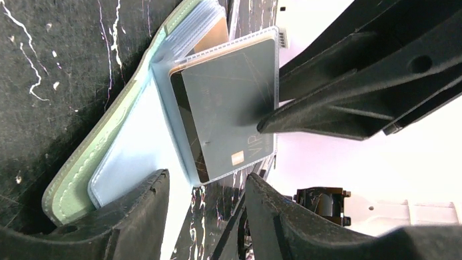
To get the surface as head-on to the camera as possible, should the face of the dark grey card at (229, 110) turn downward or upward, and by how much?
Turn it 35° upward
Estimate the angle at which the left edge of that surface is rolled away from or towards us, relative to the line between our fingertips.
21° towards us
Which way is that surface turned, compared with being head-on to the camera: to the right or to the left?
To the right
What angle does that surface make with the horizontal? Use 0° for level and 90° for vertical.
52°
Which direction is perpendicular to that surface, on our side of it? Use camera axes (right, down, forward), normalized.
[0.40, 0.58, -0.71]
